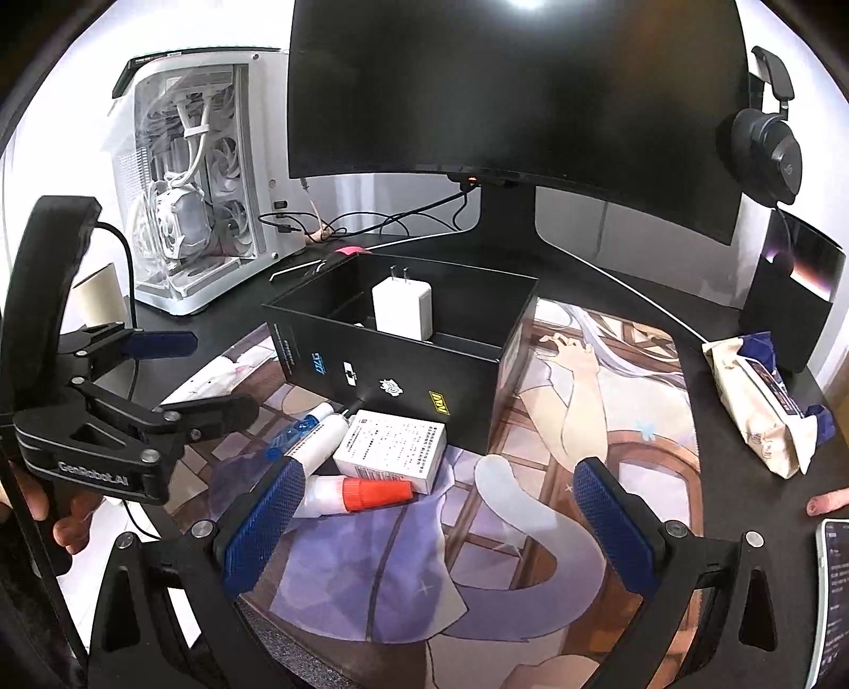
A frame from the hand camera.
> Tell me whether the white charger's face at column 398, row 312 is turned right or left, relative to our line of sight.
left
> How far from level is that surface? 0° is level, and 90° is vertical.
86°
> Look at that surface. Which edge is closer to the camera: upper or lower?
upper
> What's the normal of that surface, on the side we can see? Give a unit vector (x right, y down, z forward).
[-0.44, 0.46, -0.77]
